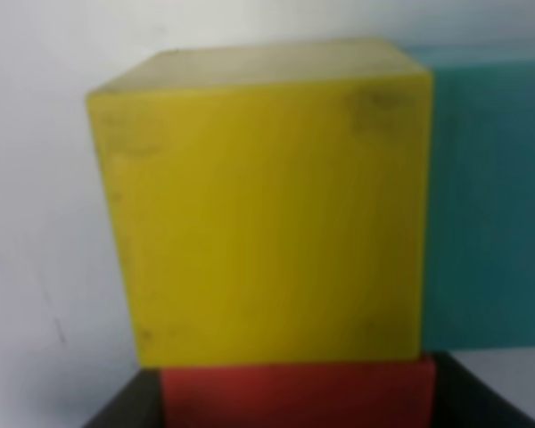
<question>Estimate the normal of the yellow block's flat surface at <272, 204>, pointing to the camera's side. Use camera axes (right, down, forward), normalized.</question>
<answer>x=-0.05, y=0.40, z=-0.91</answer>
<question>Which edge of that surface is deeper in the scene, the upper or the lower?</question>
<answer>Lower.</answer>
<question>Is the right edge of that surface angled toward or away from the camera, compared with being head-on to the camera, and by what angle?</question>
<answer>2 degrees toward.</answer>
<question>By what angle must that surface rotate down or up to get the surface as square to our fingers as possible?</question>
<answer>Turn it 1 degree up.</answer>
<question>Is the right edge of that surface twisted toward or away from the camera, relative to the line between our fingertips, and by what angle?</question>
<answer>4 degrees toward.</answer>
